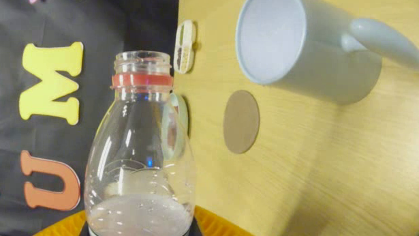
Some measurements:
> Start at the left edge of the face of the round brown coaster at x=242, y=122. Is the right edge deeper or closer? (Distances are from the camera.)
closer
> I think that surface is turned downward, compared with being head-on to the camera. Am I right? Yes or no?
no
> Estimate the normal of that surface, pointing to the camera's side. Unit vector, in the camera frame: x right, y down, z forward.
x=-0.91, y=-0.09, z=-0.39
